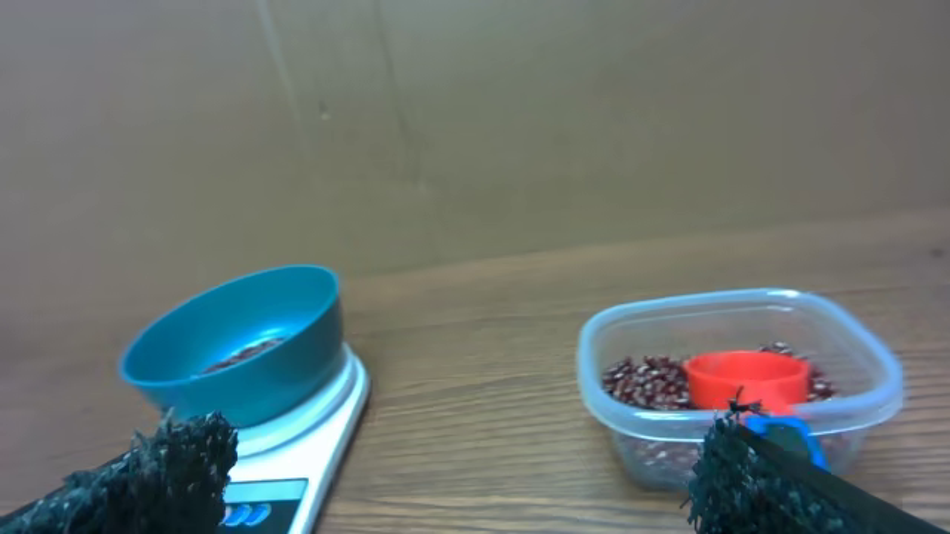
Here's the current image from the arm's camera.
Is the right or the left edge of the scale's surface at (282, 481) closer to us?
The right edge

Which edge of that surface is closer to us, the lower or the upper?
The lower edge

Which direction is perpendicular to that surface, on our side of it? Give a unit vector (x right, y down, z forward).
(-0.18, -0.84, -0.51)

